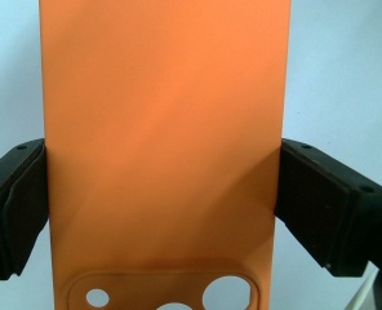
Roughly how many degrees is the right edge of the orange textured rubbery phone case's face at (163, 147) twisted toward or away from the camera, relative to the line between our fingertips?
2° away.
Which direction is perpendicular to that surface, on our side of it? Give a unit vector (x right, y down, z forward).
[0.20, 0.14, -0.97]
